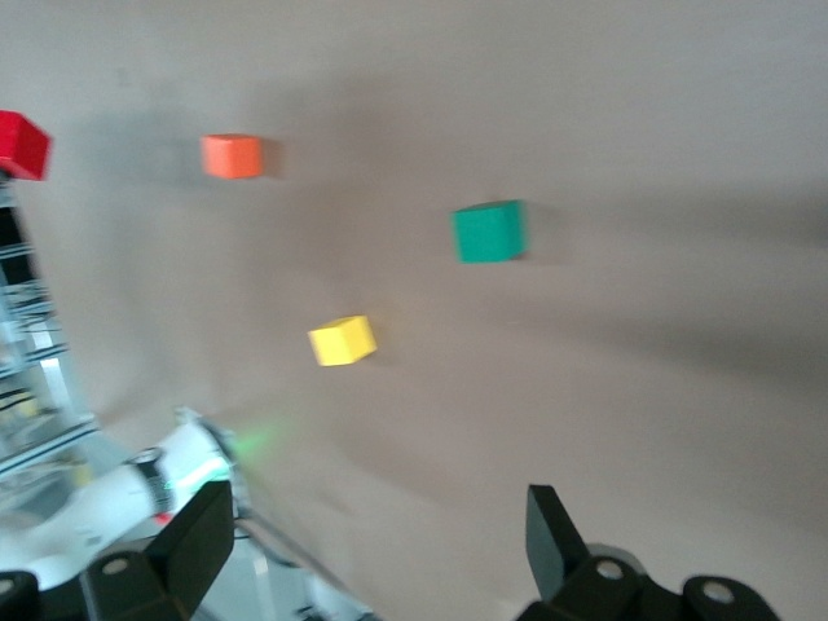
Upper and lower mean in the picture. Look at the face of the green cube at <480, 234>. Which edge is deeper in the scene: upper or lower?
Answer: Lower.
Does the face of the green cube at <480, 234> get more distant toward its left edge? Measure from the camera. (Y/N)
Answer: Y
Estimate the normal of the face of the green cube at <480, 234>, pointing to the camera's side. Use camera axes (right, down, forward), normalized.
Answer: [-0.53, 0.32, -0.79]
